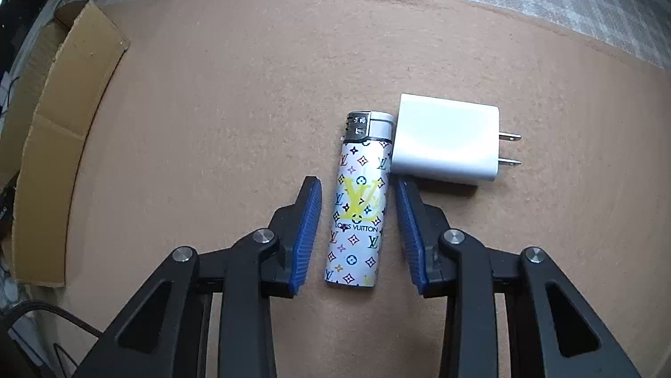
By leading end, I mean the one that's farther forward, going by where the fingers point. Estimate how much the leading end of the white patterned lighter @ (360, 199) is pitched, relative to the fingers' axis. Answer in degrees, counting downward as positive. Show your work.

Ends: upper (373, 110); lower (347, 287)
Axis, lower to upper (right, down, forward): x=0.16, y=-0.98, z=0.11
Fingers: x=0.07, y=-0.51, z=0.86
Result: -52

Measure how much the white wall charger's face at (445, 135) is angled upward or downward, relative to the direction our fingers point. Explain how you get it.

Normal (right, down, forward): x=-0.18, y=-0.12, z=-0.98
Fingers: x=0.07, y=-0.51, z=0.86
Result: upward by 38 degrees

